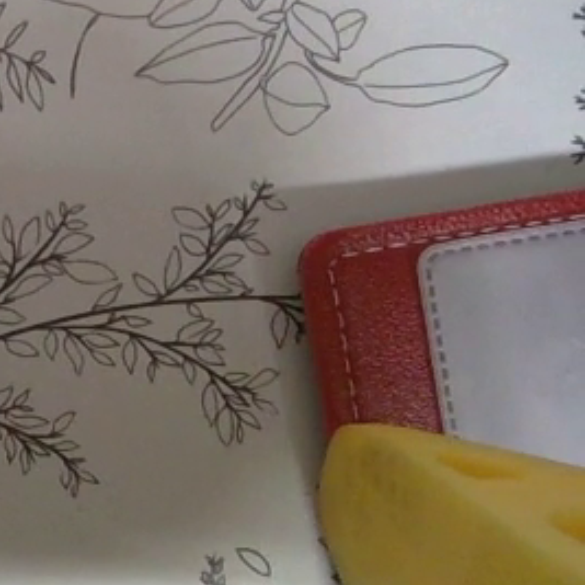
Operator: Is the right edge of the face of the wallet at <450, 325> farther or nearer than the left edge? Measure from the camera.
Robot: farther
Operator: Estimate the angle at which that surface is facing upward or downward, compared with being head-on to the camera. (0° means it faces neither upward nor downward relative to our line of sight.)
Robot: down by 7°
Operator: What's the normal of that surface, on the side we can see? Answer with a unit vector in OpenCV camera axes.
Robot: [0.38, 0.08, -0.92]
